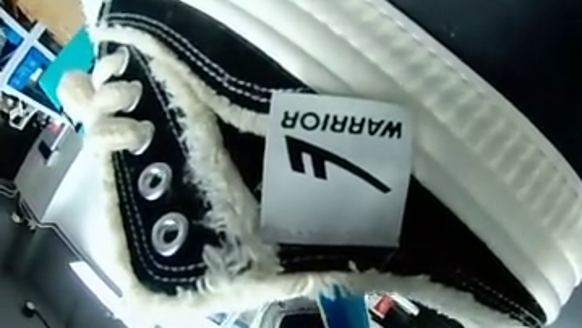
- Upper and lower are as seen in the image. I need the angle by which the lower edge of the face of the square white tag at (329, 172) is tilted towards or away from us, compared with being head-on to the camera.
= 0°
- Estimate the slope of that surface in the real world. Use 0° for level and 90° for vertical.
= 79°
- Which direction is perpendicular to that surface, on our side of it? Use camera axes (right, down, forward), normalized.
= [-0.07, -0.03, -1.00]
